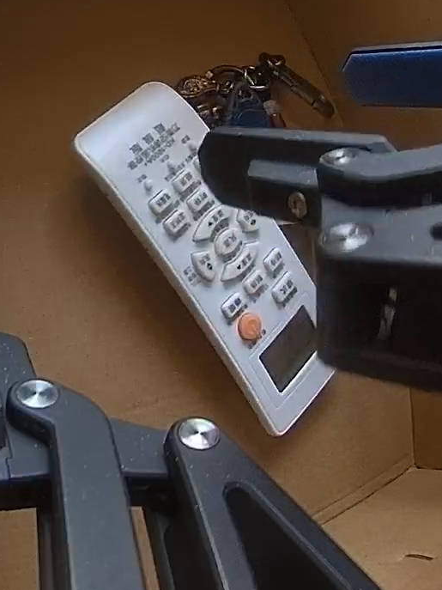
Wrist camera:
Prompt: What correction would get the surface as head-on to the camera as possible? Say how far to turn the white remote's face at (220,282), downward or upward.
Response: turn it 6 degrees downward

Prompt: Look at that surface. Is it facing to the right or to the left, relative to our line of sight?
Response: to the right

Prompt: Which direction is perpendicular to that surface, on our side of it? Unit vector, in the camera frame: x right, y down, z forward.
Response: x=0.52, y=-0.07, z=-0.85

